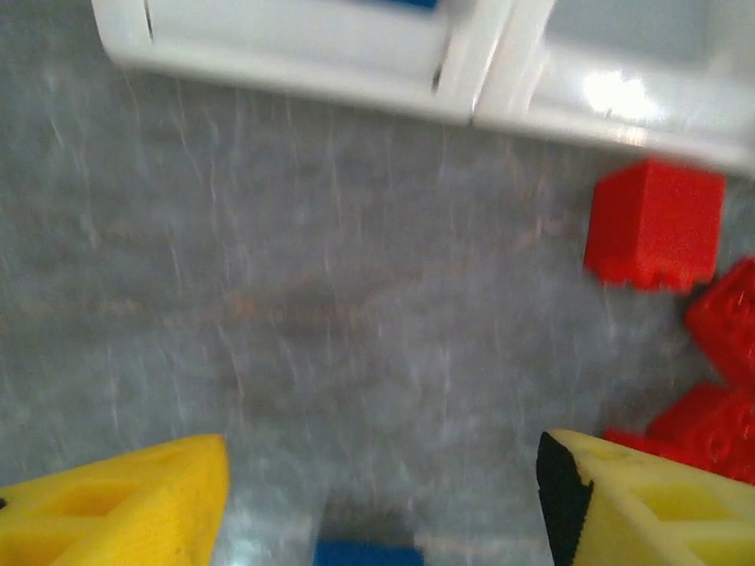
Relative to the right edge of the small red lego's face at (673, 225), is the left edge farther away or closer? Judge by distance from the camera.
closer
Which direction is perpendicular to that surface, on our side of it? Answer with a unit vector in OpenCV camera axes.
[0.15, -0.06, -0.99]
